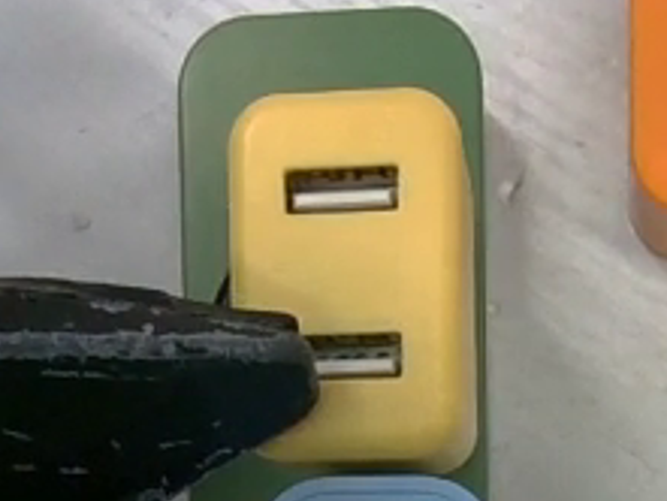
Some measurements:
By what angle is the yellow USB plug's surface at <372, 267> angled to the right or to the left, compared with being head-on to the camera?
To the left by 7 deg
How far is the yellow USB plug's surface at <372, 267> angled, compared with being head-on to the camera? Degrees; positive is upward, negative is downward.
12
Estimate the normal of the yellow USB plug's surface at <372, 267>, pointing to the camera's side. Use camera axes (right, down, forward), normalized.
(-0.15, -0.22, -0.96)
